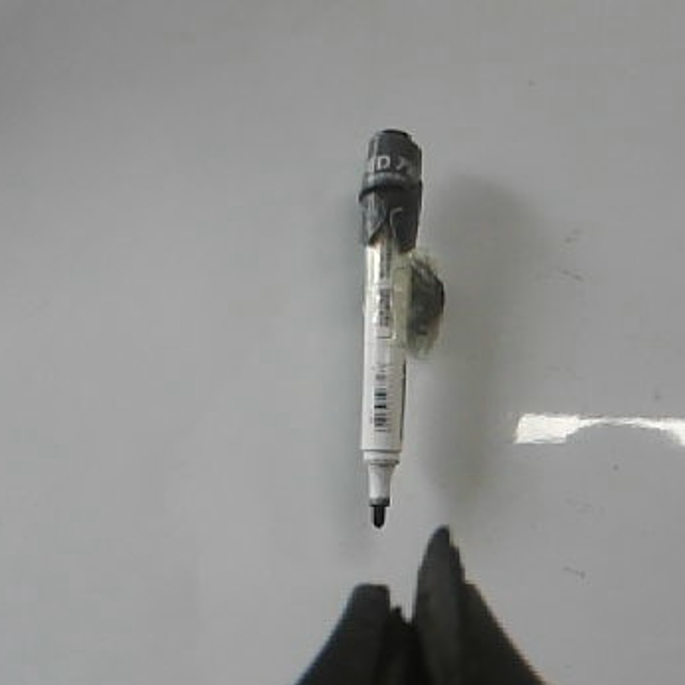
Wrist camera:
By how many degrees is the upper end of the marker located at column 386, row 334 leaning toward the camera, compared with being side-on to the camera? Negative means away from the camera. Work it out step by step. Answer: Ends: upper column 393, row 131; lower column 379, row 527
Axis, lower to upper (right, down, forward): x=0.04, y=-1.00, z=0.00
Result: 0
